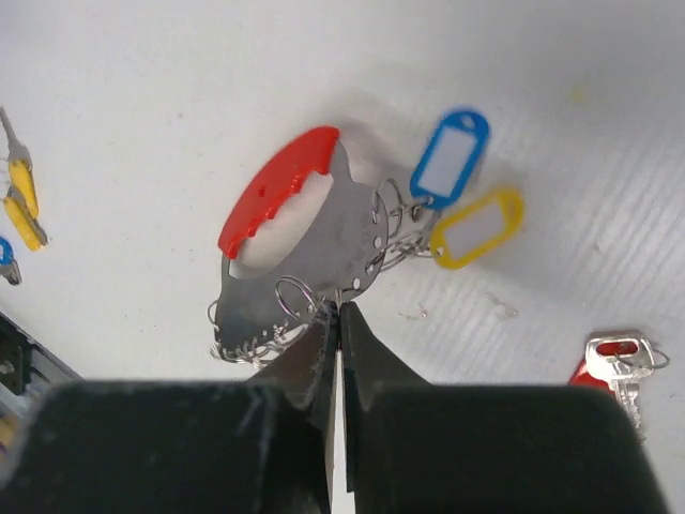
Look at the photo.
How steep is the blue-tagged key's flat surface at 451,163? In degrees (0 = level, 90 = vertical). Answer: 1 degree
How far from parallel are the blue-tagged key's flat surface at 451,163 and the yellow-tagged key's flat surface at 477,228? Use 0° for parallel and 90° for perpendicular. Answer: 1 degree
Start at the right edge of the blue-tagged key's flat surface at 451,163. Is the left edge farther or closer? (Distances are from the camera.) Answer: Farther
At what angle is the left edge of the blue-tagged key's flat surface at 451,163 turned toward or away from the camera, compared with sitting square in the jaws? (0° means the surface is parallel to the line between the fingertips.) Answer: Away by 26 degrees
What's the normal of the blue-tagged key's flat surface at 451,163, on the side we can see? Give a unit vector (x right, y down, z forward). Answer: [-0.44, 0.21, -0.87]
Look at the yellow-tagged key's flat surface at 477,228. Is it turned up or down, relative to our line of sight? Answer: Down
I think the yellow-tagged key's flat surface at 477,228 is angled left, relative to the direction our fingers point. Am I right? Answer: Yes
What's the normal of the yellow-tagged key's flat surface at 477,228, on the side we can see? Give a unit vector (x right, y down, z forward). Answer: [-0.43, 0.23, -0.87]
